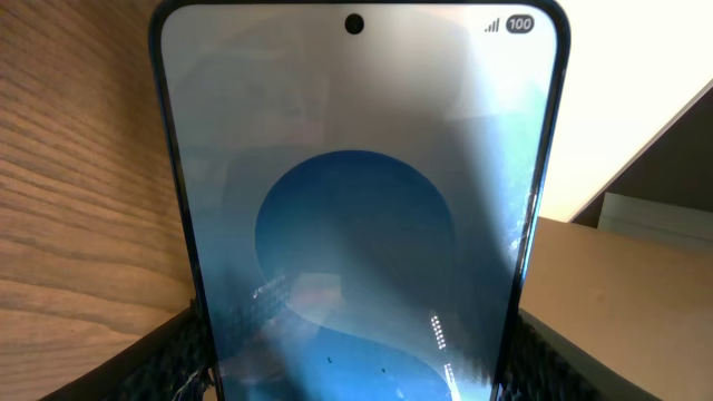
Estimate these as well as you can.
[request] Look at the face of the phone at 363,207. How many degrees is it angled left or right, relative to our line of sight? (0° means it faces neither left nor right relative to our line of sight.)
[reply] 0 degrees
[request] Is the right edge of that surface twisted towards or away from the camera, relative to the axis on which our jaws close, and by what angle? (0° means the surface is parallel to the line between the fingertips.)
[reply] 1 degree towards
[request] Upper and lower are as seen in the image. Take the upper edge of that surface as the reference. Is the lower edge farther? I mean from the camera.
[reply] Yes
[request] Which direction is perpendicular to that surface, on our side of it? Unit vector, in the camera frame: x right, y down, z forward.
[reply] x=-0.02, y=0.35, z=-0.94
